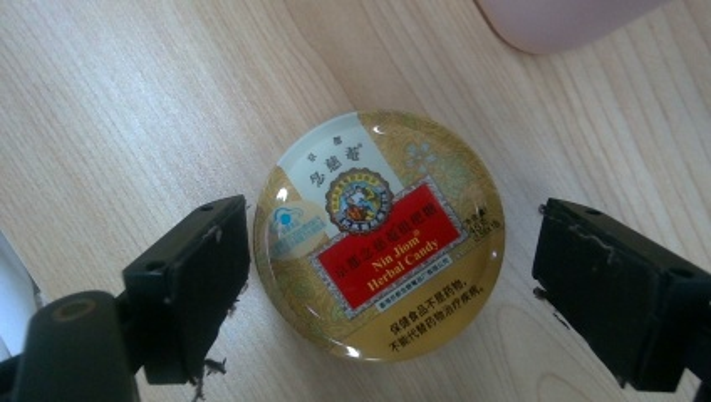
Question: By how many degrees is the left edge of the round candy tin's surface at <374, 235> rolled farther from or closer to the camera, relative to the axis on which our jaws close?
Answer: 3° closer

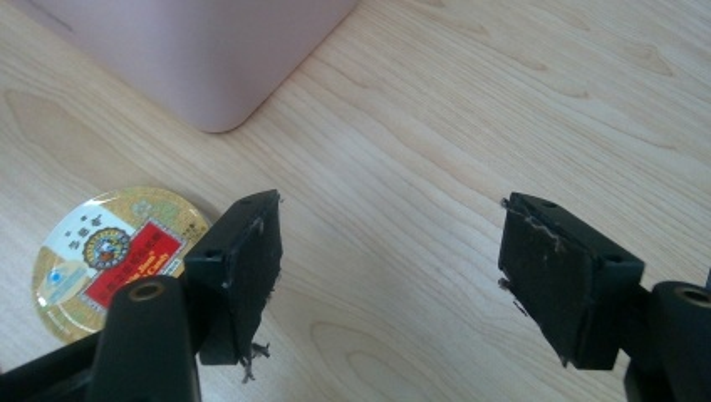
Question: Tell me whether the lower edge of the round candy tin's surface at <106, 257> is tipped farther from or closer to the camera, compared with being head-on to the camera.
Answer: closer

